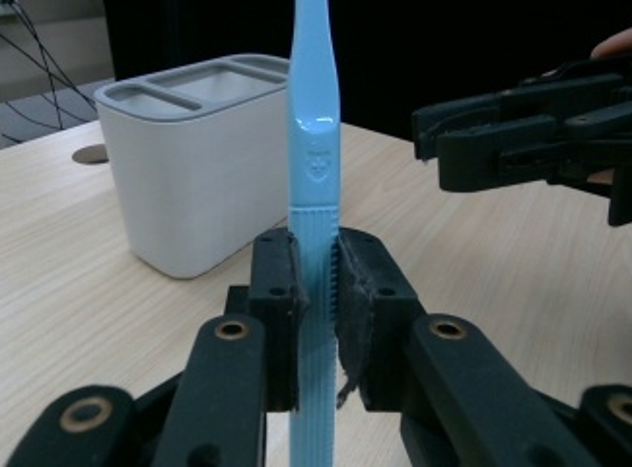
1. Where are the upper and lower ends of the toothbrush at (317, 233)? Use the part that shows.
(311, 0) and (321, 466)
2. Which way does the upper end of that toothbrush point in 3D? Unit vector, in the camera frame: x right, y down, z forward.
[-0.02, -0.97, -0.25]
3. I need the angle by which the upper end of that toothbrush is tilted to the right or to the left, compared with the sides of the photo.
To the left by 1°
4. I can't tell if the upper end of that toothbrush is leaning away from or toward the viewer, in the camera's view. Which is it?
Toward the viewer
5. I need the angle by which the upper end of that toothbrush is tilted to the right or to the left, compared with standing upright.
To the left by 9°
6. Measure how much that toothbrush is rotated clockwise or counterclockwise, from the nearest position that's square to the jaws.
Counterclockwise by 2°
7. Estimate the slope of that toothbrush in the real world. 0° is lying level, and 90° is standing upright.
68°
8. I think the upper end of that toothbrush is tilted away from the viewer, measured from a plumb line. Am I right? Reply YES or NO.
YES
